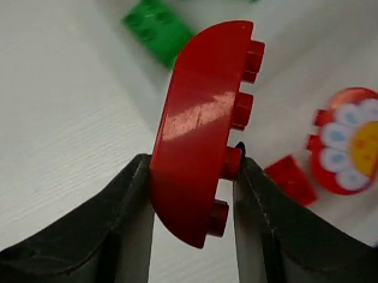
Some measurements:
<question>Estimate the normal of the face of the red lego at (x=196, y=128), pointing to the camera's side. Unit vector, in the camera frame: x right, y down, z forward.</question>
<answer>x=-0.16, y=-0.07, z=-0.99</answer>
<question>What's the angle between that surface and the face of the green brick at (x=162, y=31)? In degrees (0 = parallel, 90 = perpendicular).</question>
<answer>2°</answer>
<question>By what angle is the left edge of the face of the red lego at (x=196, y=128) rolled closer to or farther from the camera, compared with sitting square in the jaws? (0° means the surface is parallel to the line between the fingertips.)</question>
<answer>farther from the camera by 8°</answer>
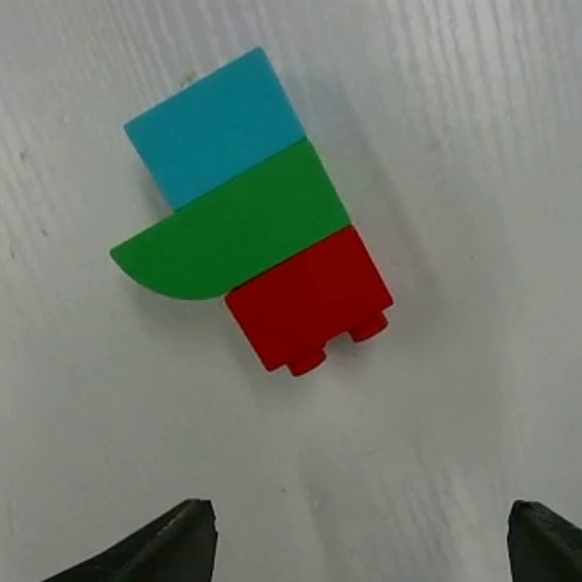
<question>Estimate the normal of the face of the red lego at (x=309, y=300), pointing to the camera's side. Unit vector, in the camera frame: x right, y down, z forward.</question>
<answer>x=-0.03, y=0.15, z=-0.99</answer>
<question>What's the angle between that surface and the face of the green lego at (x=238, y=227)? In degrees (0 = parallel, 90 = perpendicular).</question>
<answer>1°</answer>
